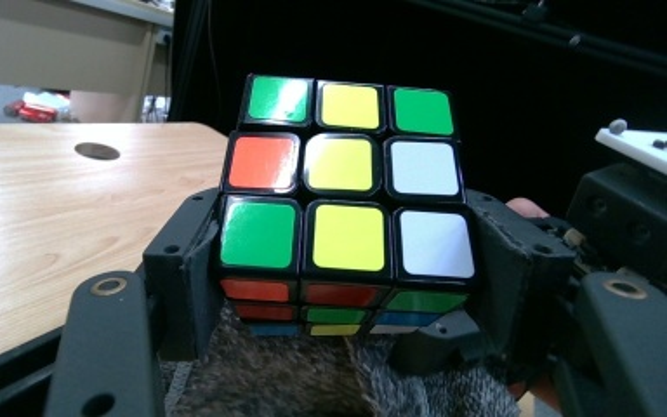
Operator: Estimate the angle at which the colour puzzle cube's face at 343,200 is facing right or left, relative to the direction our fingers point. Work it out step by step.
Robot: Normal (right, down, forward): (0.06, -0.42, -0.91)
Fingers: (-0.09, -0.30, 0.95)
Result: left by 2°
